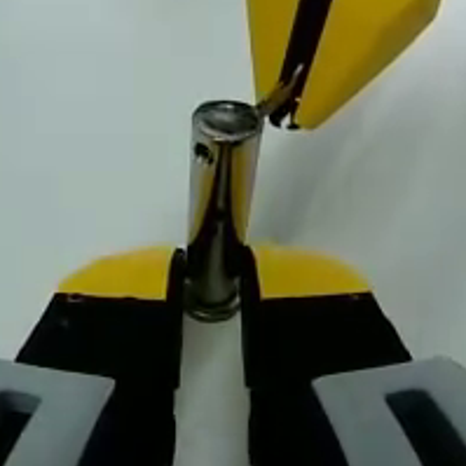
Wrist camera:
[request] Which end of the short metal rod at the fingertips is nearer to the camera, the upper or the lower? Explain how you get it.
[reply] Ends: lower (x=208, y=320); upper (x=230, y=101)
Axis, upper to lower (right, down, forward): [-0.08, 0.67, 0.74]
Result: The upper end
